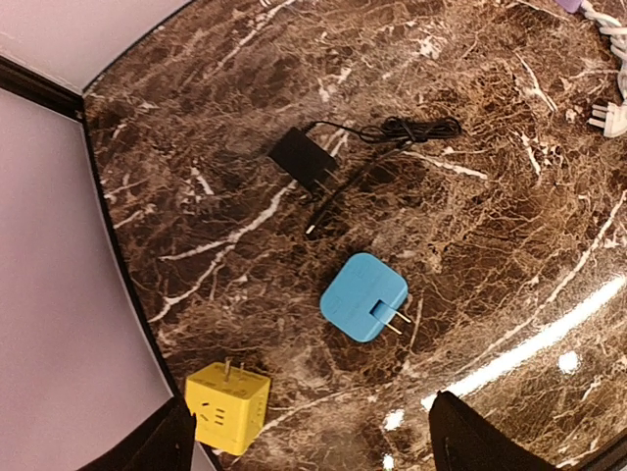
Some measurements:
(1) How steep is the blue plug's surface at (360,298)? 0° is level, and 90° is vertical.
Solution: 1°
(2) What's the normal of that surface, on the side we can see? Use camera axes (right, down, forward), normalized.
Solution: [-0.19, -0.06, -0.98]
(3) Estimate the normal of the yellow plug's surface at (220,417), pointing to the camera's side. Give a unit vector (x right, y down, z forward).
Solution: [-0.20, -0.08, -0.98]
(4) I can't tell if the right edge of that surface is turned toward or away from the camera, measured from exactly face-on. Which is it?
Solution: toward
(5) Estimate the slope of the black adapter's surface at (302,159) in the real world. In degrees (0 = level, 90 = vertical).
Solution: 0°
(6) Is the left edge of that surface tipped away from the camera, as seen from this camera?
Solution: yes
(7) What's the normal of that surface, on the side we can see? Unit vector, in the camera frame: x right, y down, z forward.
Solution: [-0.21, -0.07, -0.98]
